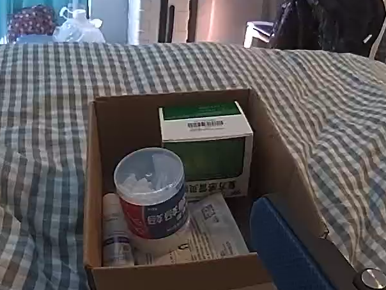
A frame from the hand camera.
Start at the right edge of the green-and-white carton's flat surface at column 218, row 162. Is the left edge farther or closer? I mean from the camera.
Closer.
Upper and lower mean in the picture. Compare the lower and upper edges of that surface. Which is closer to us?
Upper.
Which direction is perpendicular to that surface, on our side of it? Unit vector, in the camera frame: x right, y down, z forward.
[0.15, 0.51, -0.84]
